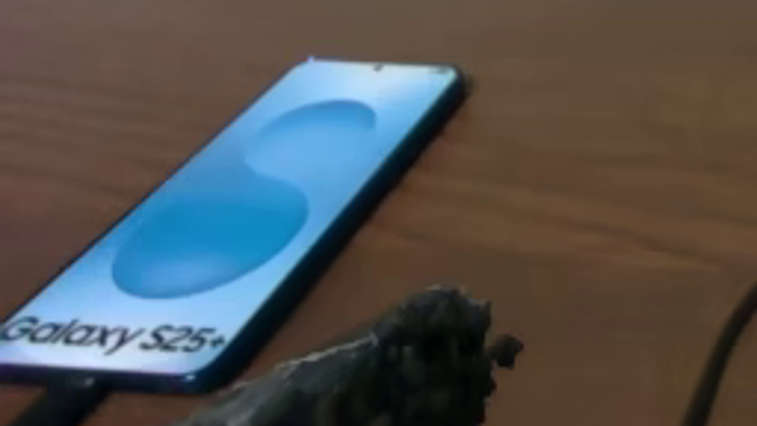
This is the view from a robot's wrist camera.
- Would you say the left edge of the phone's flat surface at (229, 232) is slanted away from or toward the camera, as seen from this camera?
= away
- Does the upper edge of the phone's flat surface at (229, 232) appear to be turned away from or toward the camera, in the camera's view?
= away
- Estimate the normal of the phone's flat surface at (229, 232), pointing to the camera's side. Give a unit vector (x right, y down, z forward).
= [-0.29, -0.75, -0.60]
